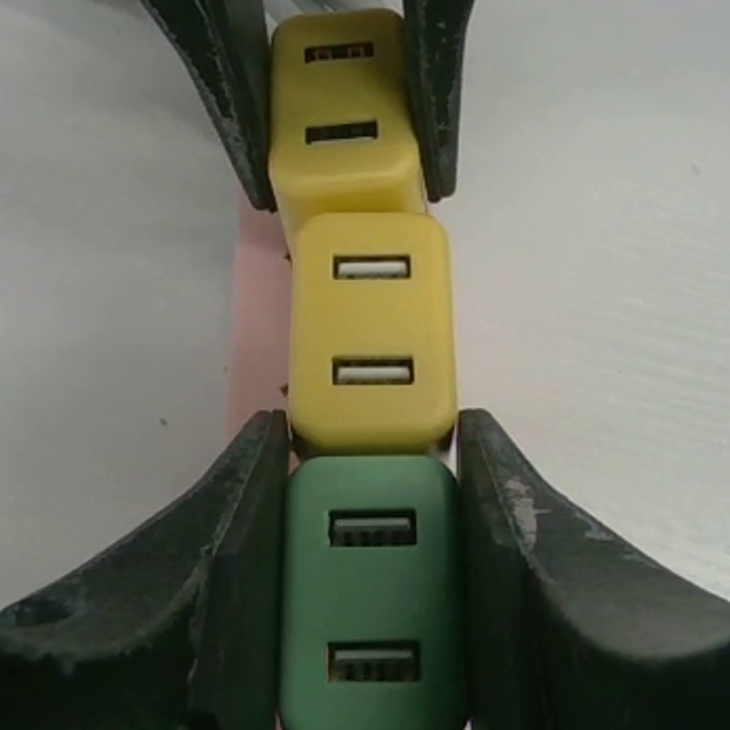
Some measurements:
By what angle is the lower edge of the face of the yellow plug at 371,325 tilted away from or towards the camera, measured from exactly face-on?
26° towards the camera.

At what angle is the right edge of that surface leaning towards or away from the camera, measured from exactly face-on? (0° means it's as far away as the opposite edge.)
2° towards the camera.

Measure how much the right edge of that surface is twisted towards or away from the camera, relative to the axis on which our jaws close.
0°.

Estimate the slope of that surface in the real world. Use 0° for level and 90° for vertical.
3°.

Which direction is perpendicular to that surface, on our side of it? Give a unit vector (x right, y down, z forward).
x=-0.03, y=-0.40, z=-0.92

